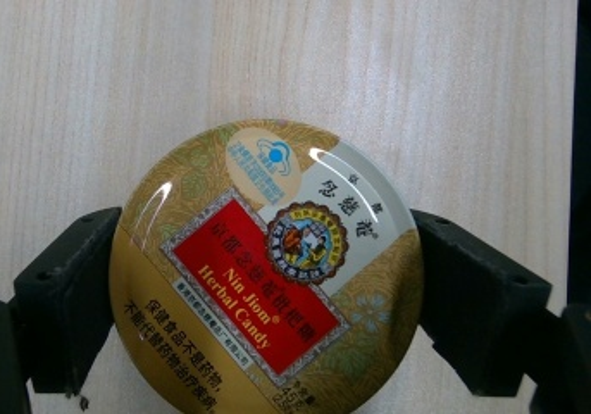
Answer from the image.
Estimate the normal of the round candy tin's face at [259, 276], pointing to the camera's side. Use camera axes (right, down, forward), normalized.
[0.20, -0.03, -0.98]
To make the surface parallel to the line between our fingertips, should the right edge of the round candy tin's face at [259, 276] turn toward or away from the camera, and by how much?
Turn it toward the camera by 1 degree.
